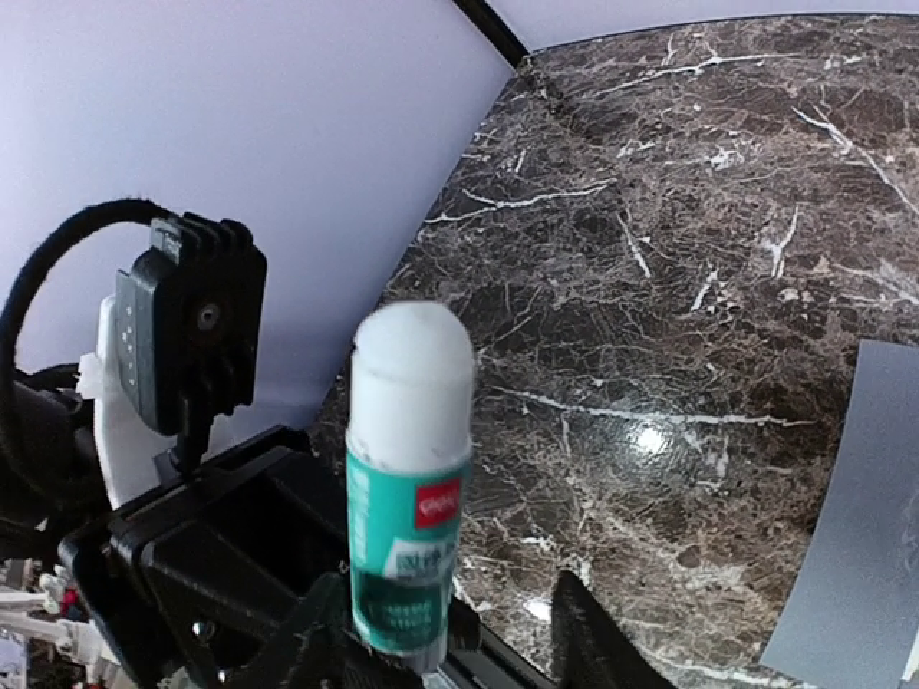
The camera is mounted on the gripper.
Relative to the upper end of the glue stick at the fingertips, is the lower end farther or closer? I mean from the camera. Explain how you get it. Ends: lower (395,673); upper (419,301)
Axis, upper to lower (right, down, forward): (-0.10, 0.96, 0.26)
Result: farther
